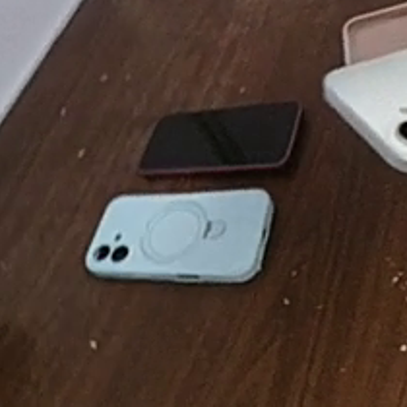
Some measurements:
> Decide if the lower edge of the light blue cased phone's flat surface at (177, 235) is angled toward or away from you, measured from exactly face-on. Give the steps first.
Normal (right, down, forward): [-0.40, -0.58, -0.71]
Result: Toward
